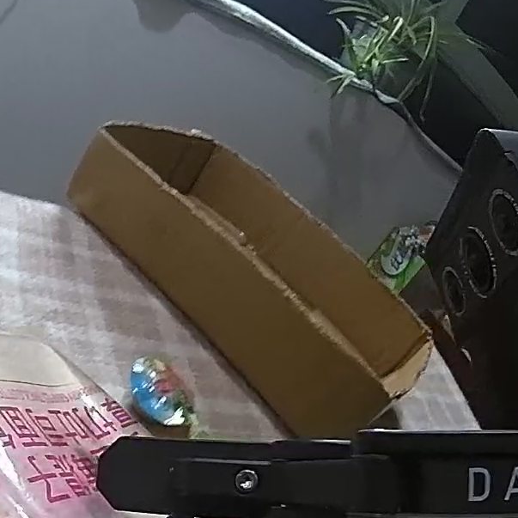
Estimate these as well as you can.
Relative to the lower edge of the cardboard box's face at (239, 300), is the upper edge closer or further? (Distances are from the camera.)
Closer
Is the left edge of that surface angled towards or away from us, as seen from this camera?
Away
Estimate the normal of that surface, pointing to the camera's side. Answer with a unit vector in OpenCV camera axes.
(-0.50, 0.22, -0.84)
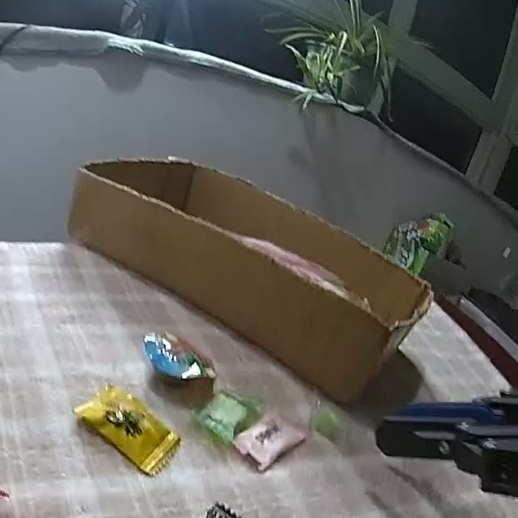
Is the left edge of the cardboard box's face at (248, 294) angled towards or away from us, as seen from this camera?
Away
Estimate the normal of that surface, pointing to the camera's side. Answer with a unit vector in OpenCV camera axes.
(-0.49, 0.28, -0.83)
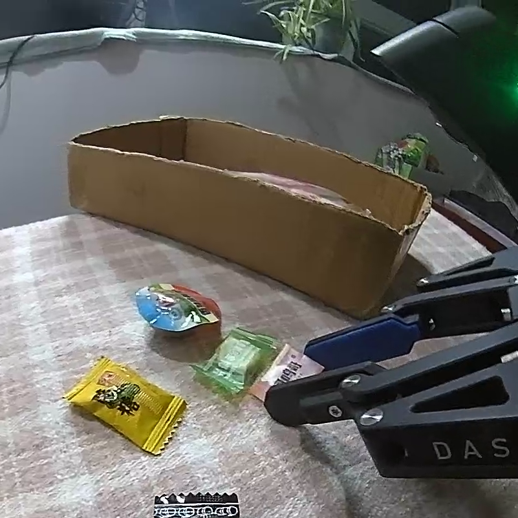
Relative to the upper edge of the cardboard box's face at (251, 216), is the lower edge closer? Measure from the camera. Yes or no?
No
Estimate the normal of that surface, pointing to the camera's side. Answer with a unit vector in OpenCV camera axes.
(-0.46, 0.48, -0.75)
